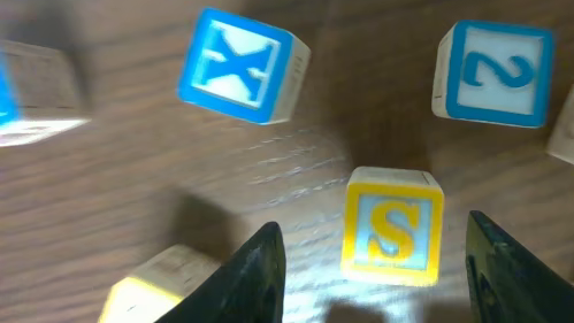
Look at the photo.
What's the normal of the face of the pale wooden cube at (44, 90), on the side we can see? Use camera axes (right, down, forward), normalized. x=0.92, y=-0.30, z=-0.26
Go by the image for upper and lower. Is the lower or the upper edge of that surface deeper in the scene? upper
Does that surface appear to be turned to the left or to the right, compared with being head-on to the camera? right
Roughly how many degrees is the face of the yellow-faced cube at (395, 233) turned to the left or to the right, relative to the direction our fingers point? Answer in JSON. {"direction": "left", "degrees": 4}
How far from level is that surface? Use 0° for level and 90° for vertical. 1 deg
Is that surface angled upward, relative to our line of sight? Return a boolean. false
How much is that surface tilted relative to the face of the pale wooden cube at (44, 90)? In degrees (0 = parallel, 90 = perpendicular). 89 deg
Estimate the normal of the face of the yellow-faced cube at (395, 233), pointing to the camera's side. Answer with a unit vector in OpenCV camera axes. x=-0.26, y=0.10, z=-0.96
